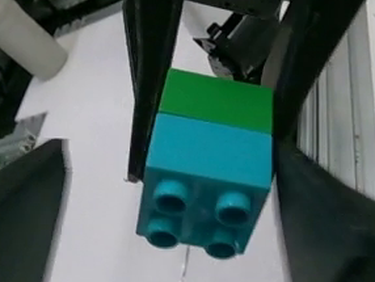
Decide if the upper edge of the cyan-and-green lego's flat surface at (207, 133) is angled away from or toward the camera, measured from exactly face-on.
Away.
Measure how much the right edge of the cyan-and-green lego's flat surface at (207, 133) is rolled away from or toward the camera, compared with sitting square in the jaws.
8 deg away.
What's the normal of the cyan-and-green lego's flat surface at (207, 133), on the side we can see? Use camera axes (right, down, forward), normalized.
(0.14, -0.66, -0.74)
